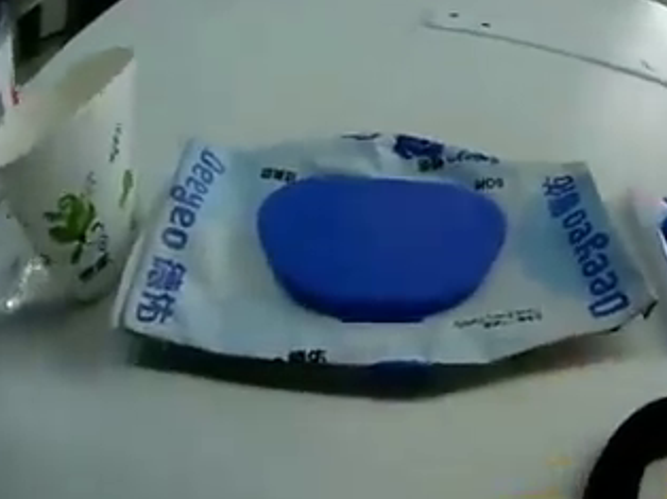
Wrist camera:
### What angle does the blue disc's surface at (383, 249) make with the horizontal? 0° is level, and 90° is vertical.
1°.

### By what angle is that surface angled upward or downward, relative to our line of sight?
Up by 43°.

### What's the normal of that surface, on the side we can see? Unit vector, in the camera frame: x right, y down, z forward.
[-0.03, -0.68, -0.73]

